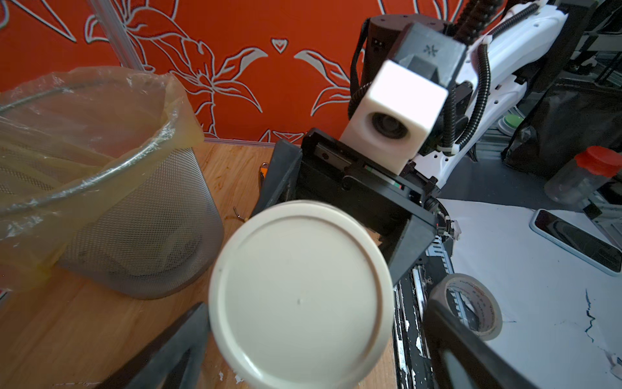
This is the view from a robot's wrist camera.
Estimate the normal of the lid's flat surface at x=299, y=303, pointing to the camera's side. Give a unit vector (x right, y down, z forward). [-0.03, -0.05, -1.00]
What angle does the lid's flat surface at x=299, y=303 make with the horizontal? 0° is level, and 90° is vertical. 38°.
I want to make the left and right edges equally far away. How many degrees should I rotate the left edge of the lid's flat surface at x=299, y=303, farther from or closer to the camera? Turn it closer to the camera by 4°.
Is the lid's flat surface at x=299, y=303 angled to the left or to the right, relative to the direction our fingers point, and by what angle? To the left by 1°.
